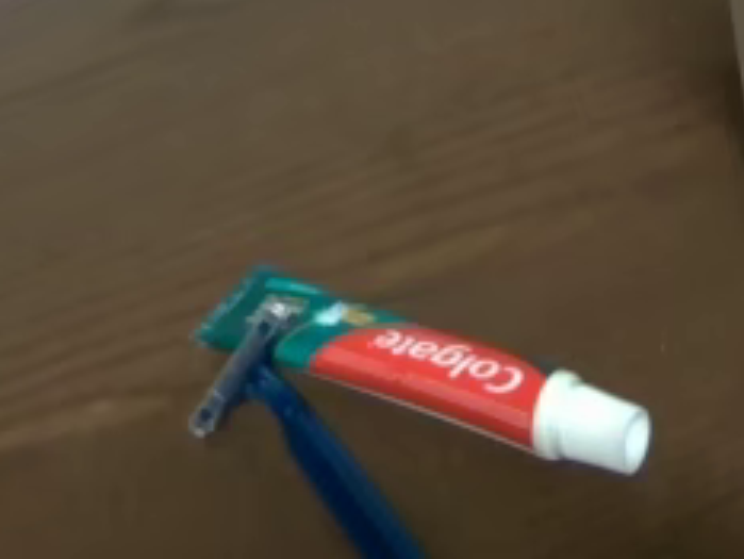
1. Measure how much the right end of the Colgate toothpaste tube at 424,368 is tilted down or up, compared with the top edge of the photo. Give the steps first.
Ends: right 646,450; left 214,289
Result: 20° down
